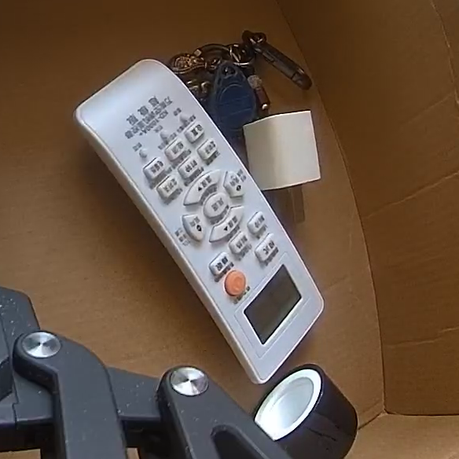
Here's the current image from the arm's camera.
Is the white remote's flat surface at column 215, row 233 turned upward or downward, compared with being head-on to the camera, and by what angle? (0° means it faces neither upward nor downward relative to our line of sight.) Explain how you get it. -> Normal (right, down, forward): [0.56, -0.11, -0.82]
Result: Up by 7 deg
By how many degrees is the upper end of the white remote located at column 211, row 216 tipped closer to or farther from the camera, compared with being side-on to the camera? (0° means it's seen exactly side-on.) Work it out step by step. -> Ends: upper column 112, row 78; lower column 295, row 360
Axis, lower to upper (right, down, forward): [-0.55, -0.79, -0.26]
Result: Closer by 15 deg
